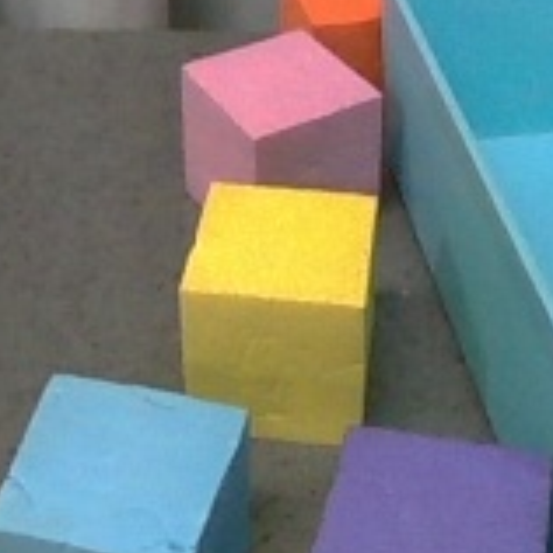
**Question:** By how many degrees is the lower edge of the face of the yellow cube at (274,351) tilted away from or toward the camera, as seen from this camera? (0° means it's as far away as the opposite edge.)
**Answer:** away by 43 degrees

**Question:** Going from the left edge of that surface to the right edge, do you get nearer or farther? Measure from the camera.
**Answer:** nearer

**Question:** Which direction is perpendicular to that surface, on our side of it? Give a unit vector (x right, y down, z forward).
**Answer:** x=-0.16, y=0.63, z=-0.76

